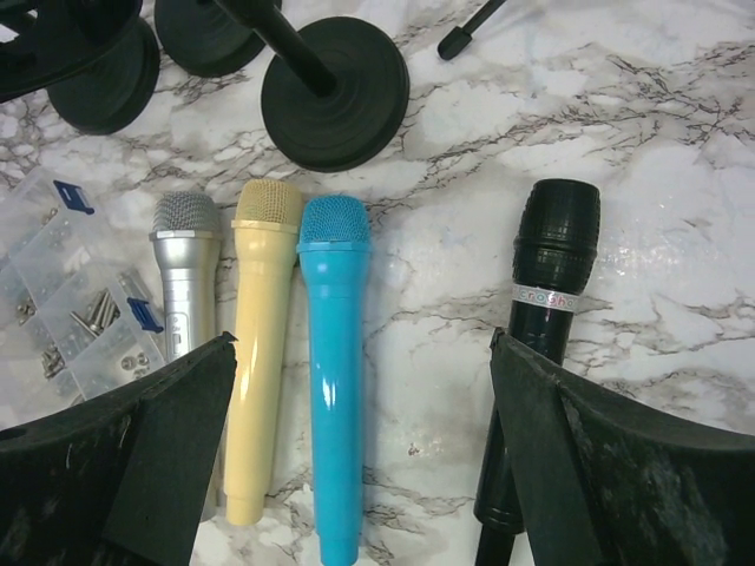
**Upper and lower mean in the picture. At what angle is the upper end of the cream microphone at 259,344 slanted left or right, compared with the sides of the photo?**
4 degrees right.

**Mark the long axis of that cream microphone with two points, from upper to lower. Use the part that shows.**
271,179 and 247,524

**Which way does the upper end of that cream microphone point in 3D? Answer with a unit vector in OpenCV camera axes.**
x=0.09, y=-0.99, z=-0.06

